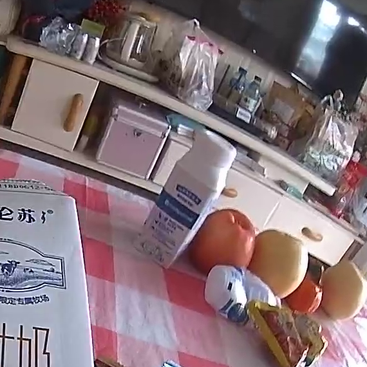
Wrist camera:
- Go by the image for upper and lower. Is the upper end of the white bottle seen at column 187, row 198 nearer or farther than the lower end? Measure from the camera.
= nearer
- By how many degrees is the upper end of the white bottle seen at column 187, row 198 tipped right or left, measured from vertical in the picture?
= right by 29°
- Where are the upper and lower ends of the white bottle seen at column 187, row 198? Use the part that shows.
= column 219, row 136 and column 151, row 258
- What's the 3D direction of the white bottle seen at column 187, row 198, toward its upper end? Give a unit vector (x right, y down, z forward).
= [0.49, -0.84, -0.23]
